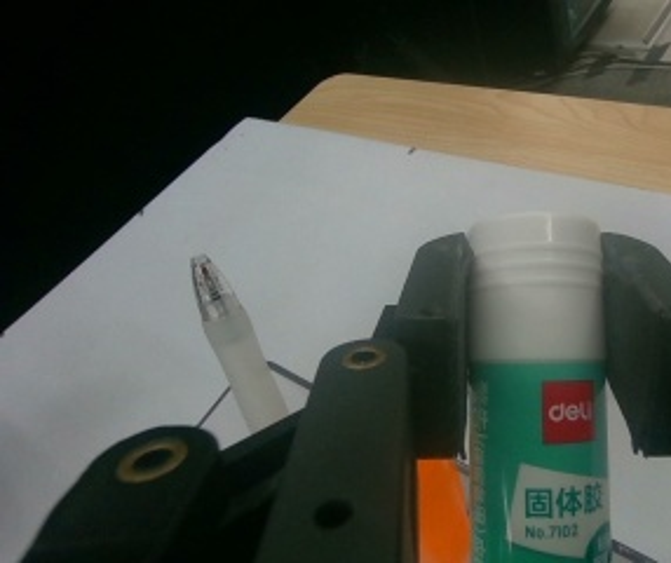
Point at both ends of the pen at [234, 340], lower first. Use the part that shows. [270, 424] and [198, 255]
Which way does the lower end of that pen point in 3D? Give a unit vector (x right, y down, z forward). [0.30, 0.92, 0.24]
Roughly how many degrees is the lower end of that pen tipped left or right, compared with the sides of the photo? 23 degrees right
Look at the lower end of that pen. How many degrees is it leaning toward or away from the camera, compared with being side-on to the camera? 17 degrees away from the camera
